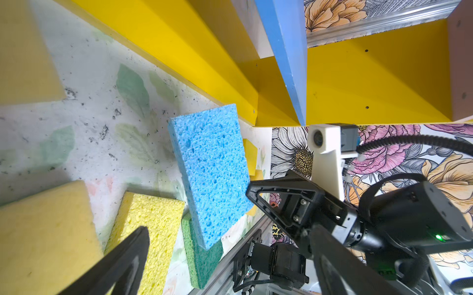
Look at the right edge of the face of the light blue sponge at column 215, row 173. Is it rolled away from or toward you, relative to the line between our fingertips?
away
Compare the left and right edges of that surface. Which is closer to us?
left
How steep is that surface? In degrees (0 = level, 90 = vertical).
21 degrees
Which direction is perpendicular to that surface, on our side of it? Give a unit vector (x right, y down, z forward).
x=0.69, y=0.01, z=-0.73
